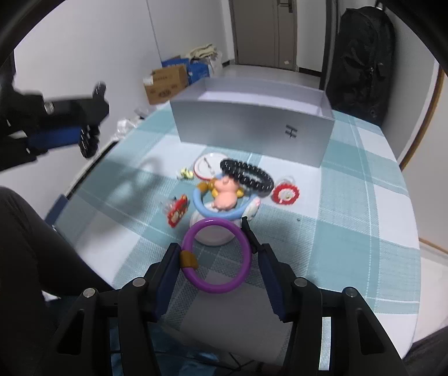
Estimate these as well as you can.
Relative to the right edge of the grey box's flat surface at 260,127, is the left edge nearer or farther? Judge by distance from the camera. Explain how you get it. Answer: Normal (right, down, forward): (-0.35, 0.73, -0.59)
Result: Farther.
